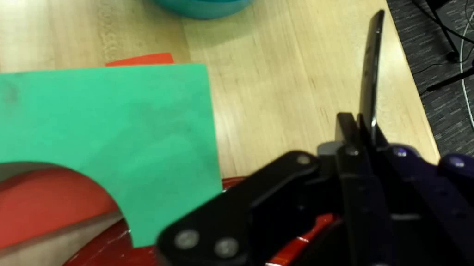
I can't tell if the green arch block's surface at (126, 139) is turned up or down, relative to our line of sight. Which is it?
Up

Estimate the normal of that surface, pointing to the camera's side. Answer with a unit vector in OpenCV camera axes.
x=0.17, y=-0.15, z=-0.97

